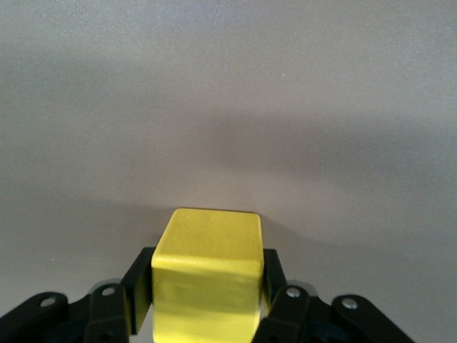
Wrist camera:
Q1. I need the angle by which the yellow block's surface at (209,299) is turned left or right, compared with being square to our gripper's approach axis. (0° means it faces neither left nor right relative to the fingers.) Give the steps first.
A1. Normal (right, down, forward): [-0.04, 0.25, -0.97]
Fingers: [0.00, -0.17, 0.99]
Result: 2° left.

